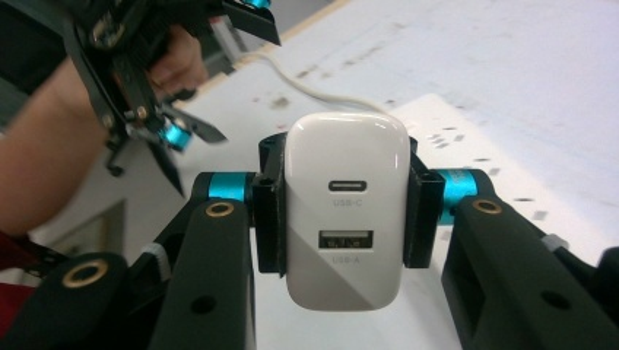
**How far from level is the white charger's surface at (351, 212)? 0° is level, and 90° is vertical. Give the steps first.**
Normal (right, down, forward): [-0.04, 0.16, -0.99]
Up: [-0.36, -0.63, -0.68]
Result: 54°

